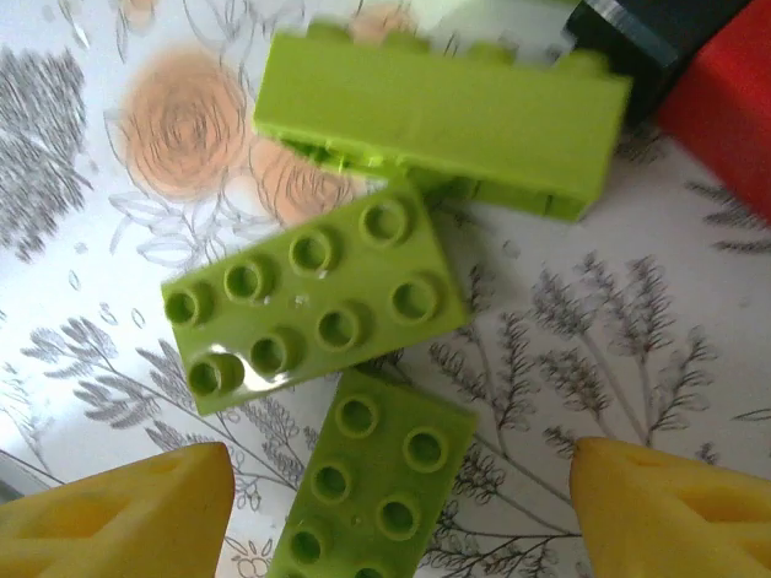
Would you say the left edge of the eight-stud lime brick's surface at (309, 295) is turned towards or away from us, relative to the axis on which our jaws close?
away from us
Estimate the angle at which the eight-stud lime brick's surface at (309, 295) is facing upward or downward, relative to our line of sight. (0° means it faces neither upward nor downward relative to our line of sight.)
0°
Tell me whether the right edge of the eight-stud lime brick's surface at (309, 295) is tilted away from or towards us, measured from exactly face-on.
towards us
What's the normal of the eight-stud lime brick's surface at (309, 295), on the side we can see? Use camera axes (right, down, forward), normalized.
(-0.26, -0.01, -0.97)
